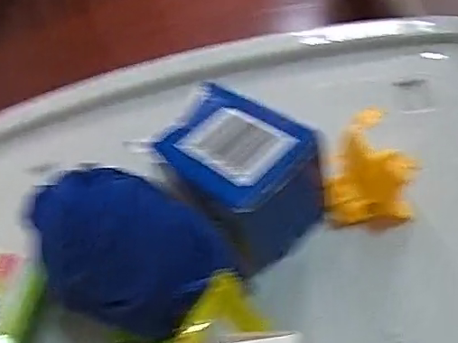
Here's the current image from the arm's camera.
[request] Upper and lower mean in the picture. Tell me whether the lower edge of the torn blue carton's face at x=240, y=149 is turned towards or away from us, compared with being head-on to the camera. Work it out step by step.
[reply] Normal (right, down, forward): [-0.18, -0.67, -0.72]
Result: Towards.
